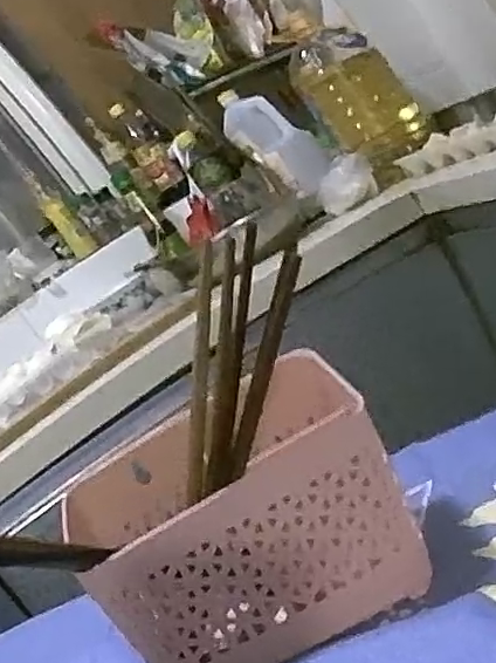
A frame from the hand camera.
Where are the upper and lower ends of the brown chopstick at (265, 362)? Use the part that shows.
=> (295, 244) and (233, 481)
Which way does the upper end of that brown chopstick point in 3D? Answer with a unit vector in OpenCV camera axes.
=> [0.22, -0.91, -0.35]
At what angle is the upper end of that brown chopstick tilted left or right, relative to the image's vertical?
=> Right by 15 deg.
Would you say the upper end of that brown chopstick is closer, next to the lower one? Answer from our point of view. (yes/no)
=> Yes.
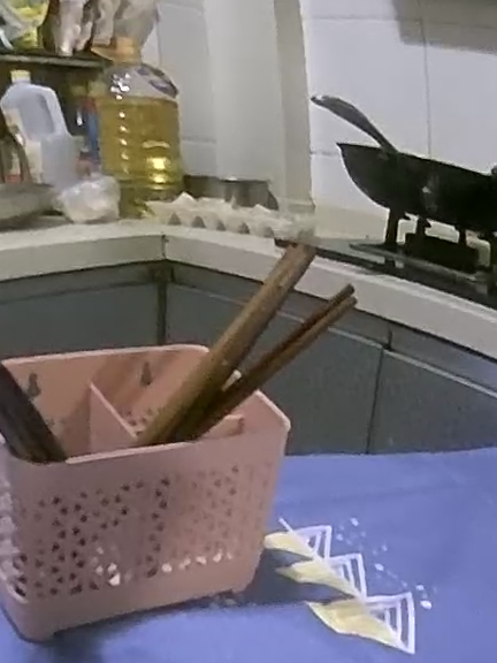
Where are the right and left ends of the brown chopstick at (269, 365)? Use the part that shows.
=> (354, 290) and (181, 440)
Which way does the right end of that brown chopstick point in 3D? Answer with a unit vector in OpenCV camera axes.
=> [0.75, -0.66, -0.02]
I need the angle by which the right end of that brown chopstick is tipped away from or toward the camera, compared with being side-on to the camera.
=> Toward by 2 deg.
